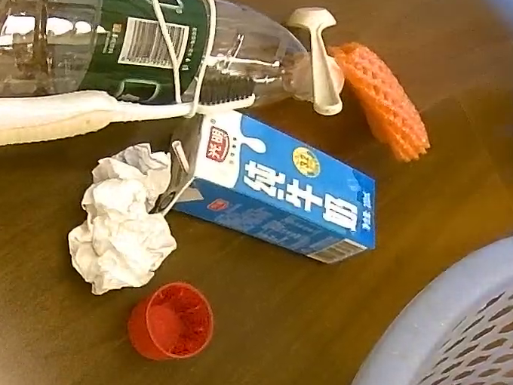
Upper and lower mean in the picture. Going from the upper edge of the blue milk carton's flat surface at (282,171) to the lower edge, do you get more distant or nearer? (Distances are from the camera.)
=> nearer
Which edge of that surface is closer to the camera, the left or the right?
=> the left edge
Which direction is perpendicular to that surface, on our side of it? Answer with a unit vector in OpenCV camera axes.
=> [0.57, -0.35, -0.74]
